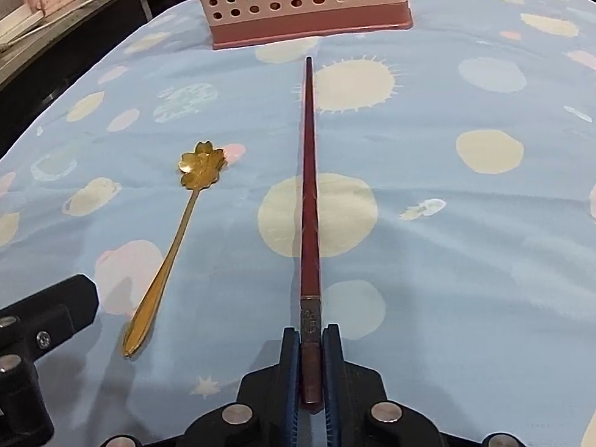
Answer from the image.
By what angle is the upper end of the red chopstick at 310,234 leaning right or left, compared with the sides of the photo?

Left by 1°.

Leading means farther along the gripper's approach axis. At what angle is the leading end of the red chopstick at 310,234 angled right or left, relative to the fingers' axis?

Left by 1°.

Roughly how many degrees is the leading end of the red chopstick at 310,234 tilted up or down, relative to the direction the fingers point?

Up by 36°.

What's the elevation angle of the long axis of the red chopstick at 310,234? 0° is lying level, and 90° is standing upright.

2°.

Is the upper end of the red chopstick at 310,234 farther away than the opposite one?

Yep.

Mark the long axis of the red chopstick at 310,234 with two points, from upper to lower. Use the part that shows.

308,57 and 312,412

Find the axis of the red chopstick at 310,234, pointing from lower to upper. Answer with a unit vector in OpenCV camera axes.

x=0.01, y=-0.74, z=0.67

